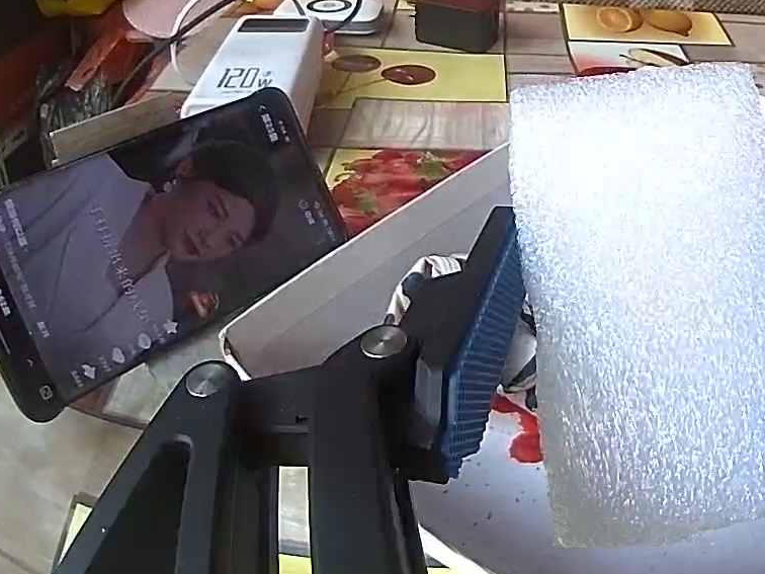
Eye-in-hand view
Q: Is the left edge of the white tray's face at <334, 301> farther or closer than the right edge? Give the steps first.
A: Normal (right, down, forward): (0.71, 0.17, -0.68)
Result: Closer
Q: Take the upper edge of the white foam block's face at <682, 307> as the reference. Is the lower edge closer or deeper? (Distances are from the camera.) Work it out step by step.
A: Normal (right, down, forward): (-0.37, -0.19, -0.91)
Result: Closer
